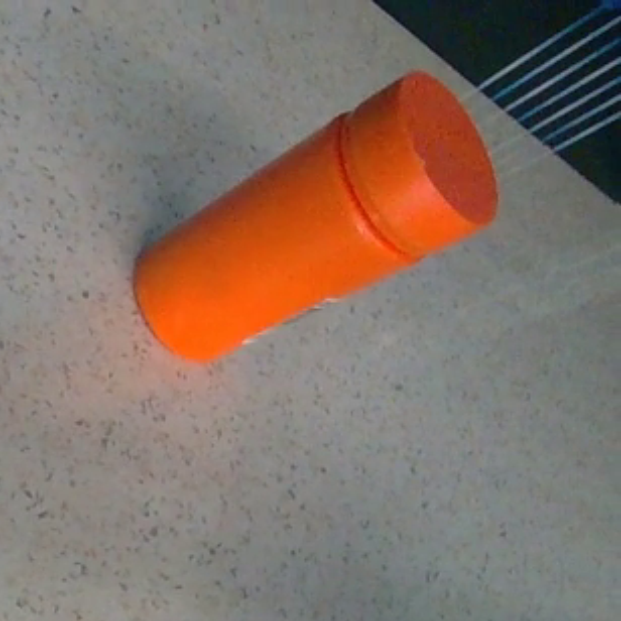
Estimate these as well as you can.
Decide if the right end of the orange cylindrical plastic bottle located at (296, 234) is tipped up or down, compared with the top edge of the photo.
up
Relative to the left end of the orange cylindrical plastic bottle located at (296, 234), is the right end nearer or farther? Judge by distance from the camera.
nearer
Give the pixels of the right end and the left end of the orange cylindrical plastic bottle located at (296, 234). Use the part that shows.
(475, 127) and (148, 322)
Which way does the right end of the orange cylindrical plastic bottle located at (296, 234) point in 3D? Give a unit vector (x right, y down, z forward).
x=0.79, y=-0.39, z=-0.47
